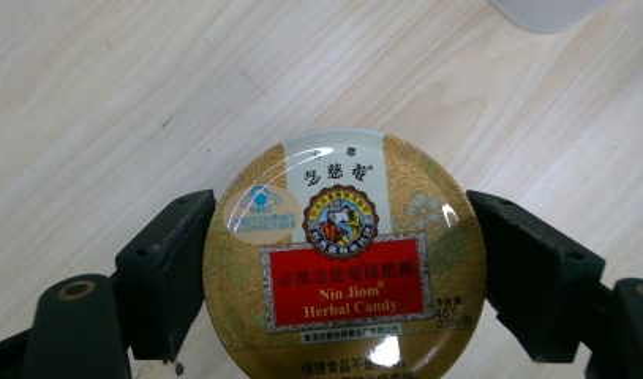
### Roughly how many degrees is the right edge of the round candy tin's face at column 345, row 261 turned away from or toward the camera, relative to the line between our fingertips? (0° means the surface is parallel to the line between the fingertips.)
0°

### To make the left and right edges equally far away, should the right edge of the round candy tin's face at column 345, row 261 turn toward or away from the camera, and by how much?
turn it 6° toward the camera

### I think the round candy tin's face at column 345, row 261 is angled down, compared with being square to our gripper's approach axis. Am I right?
no

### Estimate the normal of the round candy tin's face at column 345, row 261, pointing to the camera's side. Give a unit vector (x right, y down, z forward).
x=0.03, y=-0.07, z=-1.00

